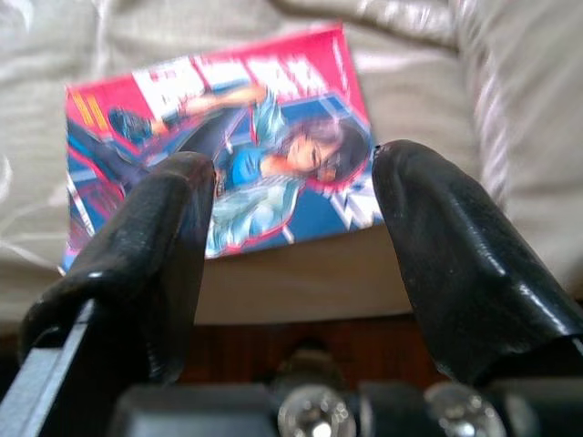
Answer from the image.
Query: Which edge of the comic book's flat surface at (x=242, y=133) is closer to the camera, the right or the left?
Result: Right
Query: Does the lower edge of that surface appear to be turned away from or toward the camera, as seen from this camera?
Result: Toward
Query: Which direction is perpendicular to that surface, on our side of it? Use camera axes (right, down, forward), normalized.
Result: [-0.13, -0.22, -0.97]
